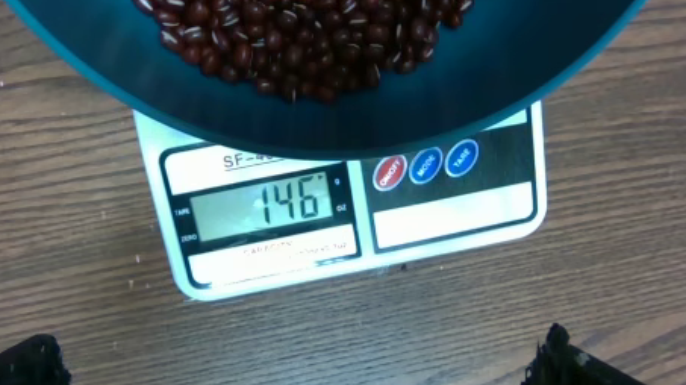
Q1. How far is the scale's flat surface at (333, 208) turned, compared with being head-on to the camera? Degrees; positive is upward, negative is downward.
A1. -15

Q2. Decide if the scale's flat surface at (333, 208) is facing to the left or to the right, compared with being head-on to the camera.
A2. right

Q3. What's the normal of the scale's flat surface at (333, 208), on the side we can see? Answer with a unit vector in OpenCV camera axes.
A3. (0.15, 0.23, -0.96)

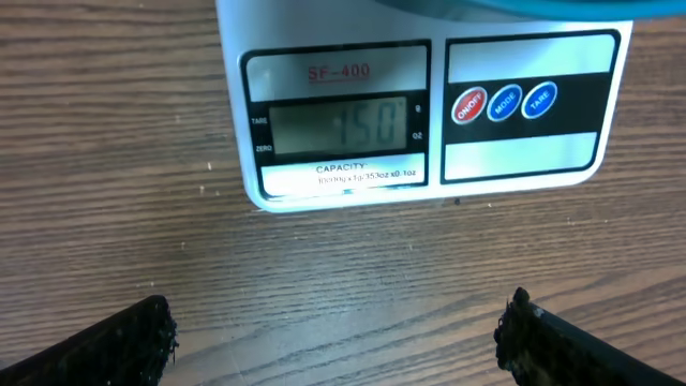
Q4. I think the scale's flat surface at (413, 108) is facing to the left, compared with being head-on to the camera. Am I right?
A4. no

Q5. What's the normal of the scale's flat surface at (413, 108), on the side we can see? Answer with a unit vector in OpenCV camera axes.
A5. (0.09, 0.35, -0.93)

